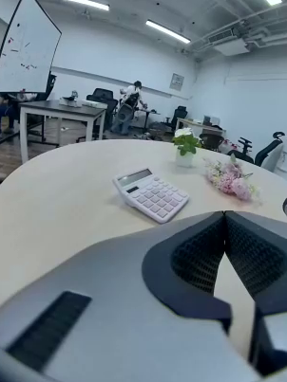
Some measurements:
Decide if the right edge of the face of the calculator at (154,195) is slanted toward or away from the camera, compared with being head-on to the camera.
Away from the camera
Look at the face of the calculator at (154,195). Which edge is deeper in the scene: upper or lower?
The upper edge
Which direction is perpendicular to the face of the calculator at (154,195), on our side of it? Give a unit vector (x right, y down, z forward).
[0.16, -0.77, -0.62]
